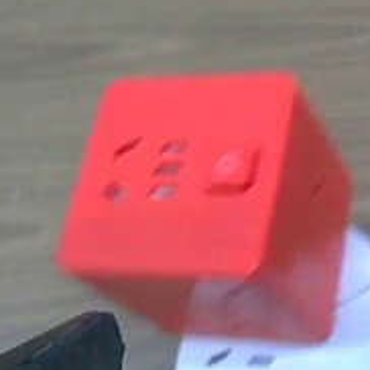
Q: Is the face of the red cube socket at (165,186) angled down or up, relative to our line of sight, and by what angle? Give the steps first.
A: Normal (right, down, forward): (-0.42, -0.46, -0.78)
Result: 30 degrees up
